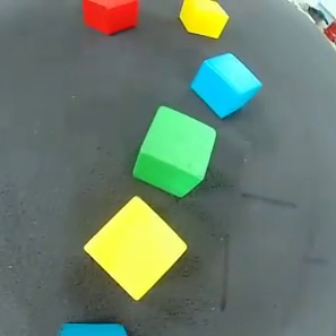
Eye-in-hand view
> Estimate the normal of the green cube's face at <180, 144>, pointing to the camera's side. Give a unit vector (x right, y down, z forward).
x=0.26, y=-0.37, z=-0.89
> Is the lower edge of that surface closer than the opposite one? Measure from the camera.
Yes
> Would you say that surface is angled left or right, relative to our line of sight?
Right
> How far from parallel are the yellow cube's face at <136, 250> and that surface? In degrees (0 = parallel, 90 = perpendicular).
1 degree
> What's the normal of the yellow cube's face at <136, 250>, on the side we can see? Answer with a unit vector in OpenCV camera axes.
x=0.25, y=-0.36, z=-0.90
